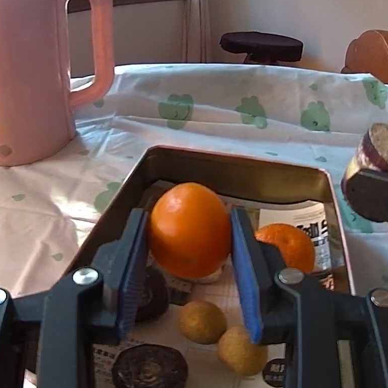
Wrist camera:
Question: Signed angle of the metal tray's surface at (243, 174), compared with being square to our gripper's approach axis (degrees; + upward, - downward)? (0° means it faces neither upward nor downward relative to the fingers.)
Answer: -17

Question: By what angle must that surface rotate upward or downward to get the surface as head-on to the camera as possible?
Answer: Turn it up by 38°.

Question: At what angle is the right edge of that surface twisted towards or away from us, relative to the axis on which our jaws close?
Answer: Towards by 14°.

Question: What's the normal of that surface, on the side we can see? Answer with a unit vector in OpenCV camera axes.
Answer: [-0.22, 0.65, -0.72]

